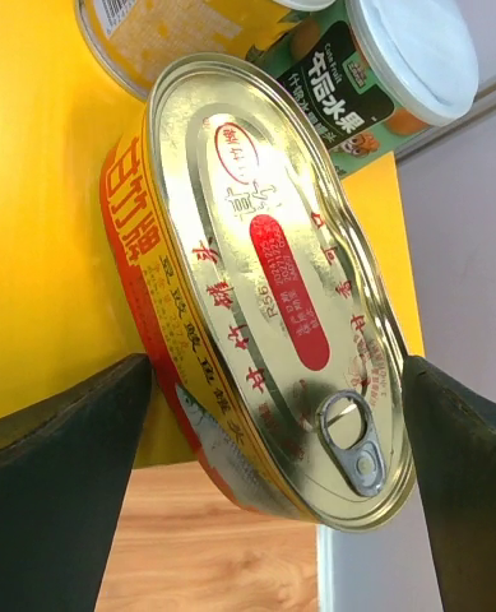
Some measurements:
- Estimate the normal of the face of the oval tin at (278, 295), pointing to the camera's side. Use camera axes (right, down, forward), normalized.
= x=0.57, y=-0.23, z=-0.79
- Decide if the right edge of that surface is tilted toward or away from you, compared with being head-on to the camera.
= Away
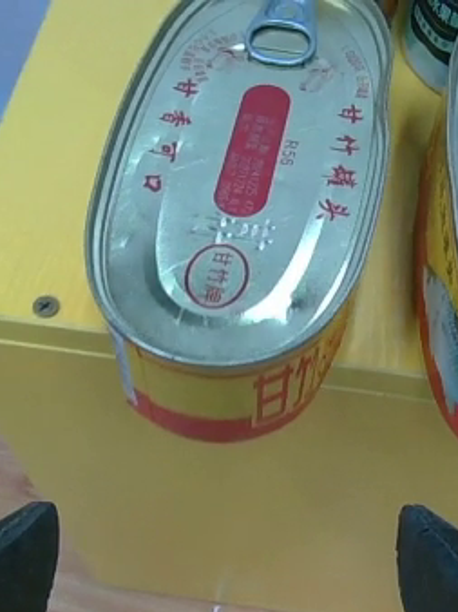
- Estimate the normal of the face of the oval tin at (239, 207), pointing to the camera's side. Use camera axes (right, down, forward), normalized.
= x=-0.01, y=-0.59, z=-0.81
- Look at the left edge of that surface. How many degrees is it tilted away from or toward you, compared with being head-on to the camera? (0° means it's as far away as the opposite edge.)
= 1 degree toward
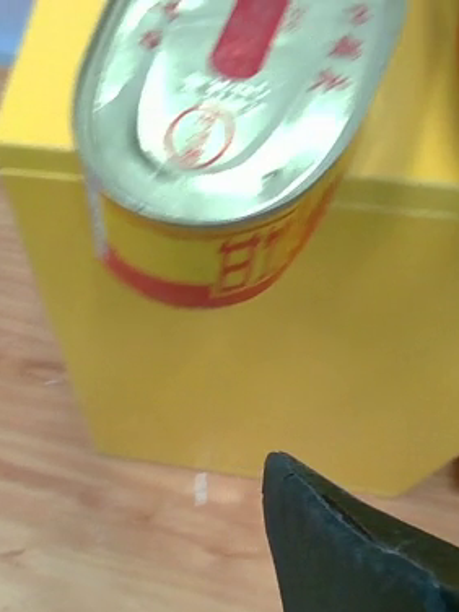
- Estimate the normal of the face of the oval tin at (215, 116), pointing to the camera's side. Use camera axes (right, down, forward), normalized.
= x=0.05, y=-0.46, z=-0.89
